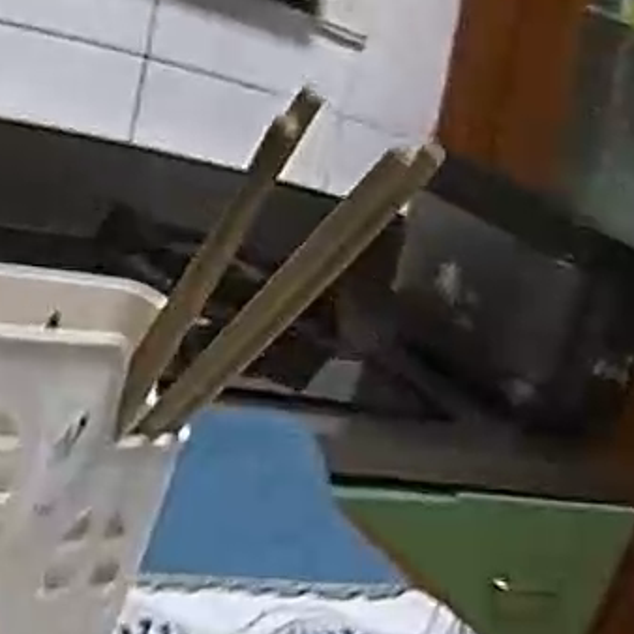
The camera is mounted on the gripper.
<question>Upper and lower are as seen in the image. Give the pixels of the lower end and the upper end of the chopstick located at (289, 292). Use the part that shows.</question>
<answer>(139, 442) and (432, 138)</answer>
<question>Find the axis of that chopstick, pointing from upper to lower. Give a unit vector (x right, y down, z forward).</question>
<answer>x=-0.65, y=0.59, z=0.48</answer>
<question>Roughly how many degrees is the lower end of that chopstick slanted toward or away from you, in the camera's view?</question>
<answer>30° away from me</answer>
